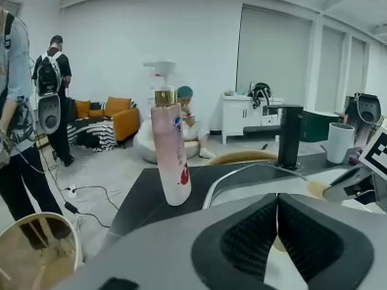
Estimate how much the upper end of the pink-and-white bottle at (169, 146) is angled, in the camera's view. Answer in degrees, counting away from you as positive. -21
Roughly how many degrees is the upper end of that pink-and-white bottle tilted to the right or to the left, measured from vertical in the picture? 8 degrees left
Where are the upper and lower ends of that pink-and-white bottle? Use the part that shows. (165, 88) and (181, 205)
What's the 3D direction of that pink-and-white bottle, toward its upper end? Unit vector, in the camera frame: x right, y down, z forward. x=-0.09, y=-0.94, z=-0.32
